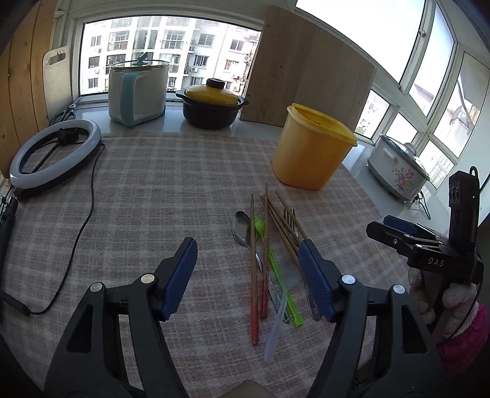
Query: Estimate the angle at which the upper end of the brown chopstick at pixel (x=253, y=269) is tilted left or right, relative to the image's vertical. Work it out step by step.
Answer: Ends: upper (x=251, y=193); lower (x=254, y=344)
Result: 1 deg left.
